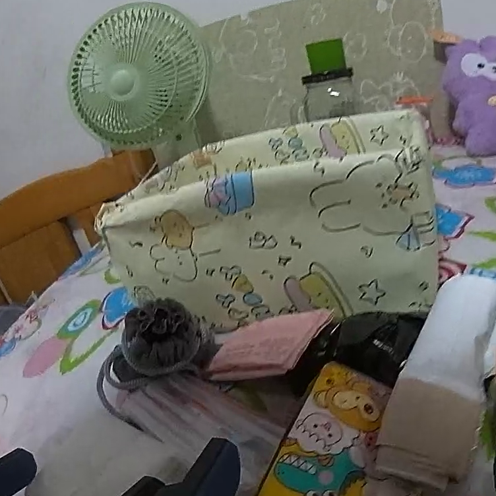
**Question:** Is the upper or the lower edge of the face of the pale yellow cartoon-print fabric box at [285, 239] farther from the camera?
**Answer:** Lower.

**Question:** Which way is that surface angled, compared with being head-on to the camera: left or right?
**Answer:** Left.

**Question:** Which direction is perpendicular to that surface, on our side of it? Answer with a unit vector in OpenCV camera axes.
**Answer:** (-0.31, 0.46, -0.83)

